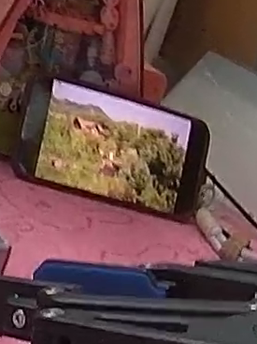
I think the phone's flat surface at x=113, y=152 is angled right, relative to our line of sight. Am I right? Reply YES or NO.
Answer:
YES
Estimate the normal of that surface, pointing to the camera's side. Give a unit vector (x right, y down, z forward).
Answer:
x=0.39, y=0.06, z=-0.92
